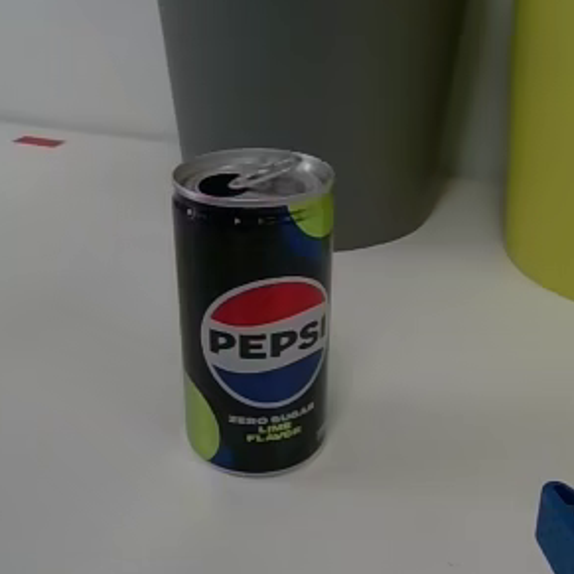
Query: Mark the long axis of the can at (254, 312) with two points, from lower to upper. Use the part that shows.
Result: (257, 474) and (250, 151)
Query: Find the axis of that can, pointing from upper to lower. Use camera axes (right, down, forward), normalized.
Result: (0.00, 0.90, 0.43)
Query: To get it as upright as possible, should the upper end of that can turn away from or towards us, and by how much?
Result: turn it 1° towards us
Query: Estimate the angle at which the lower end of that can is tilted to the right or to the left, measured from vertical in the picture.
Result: 1° right
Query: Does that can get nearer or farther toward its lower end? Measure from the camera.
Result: farther
